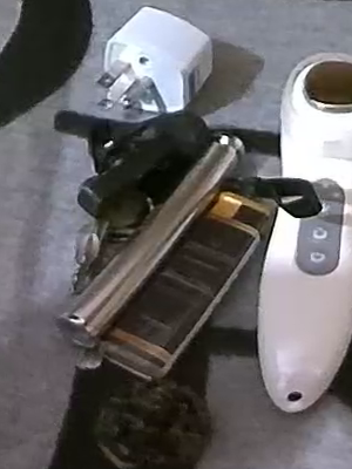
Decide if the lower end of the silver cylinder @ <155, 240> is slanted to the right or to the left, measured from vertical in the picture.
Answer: To the left.
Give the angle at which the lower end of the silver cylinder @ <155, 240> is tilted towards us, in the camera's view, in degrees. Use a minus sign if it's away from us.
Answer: 31
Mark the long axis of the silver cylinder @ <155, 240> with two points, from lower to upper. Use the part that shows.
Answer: <70, 336> and <236, 138>
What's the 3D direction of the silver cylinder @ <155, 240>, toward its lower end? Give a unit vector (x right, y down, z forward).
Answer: (-0.51, 0.69, -0.52)
